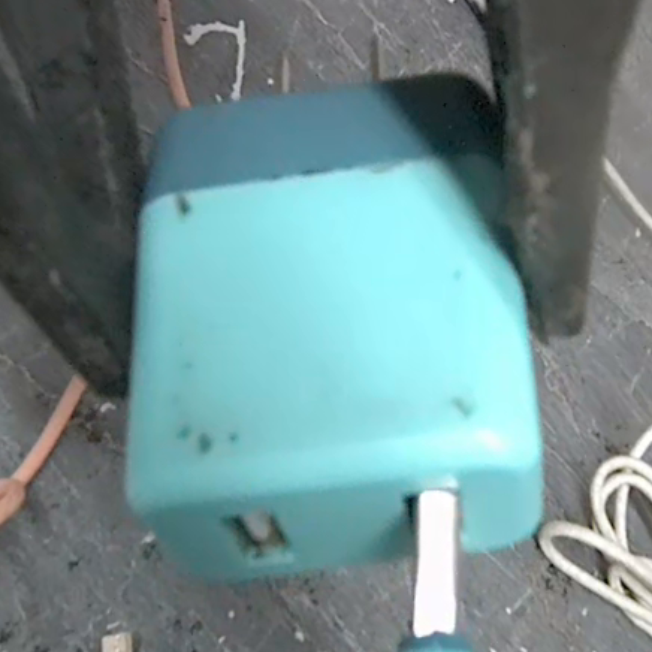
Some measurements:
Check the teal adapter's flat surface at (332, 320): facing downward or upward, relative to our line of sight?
Upward.
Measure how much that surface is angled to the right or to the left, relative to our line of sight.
To the left by 9°.
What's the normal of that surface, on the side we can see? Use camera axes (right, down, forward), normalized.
x=-0.14, y=-0.45, z=-0.88
